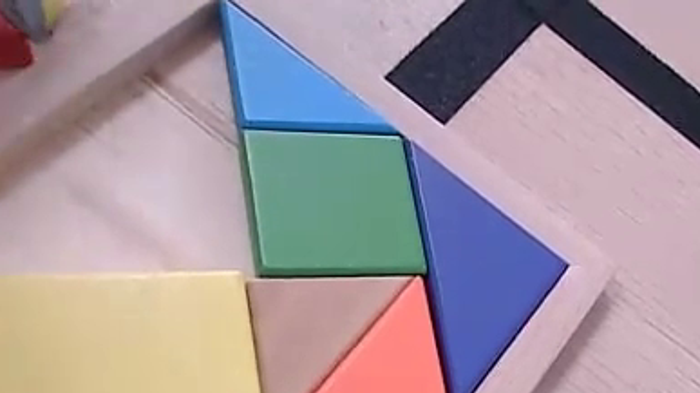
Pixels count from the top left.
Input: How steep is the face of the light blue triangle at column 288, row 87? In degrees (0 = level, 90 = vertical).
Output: 4 degrees
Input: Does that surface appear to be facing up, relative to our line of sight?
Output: yes
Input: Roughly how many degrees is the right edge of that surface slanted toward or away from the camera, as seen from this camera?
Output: 5 degrees away from the camera
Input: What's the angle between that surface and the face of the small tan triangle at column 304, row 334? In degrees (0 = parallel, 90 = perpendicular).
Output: 3 degrees
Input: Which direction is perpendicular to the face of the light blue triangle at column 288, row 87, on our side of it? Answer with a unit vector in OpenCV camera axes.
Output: [0.11, -0.60, -0.79]
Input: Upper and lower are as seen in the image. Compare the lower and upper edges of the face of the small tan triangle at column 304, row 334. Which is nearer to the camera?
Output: the lower edge
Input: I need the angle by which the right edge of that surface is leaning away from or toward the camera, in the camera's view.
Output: 6 degrees away from the camera
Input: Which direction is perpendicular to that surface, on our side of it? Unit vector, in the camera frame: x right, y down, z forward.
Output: [0.15, -0.57, -0.81]
